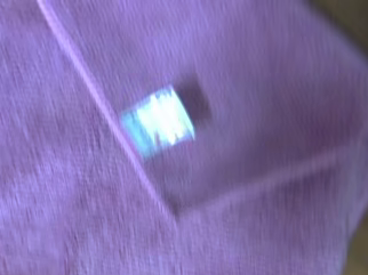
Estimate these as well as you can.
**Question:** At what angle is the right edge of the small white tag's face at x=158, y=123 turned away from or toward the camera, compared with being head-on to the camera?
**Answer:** 3 degrees away.

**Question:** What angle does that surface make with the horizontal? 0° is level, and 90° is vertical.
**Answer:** 0 degrees.

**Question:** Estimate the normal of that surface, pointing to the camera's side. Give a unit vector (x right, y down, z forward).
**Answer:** (0.12, 0.02, -0.99)

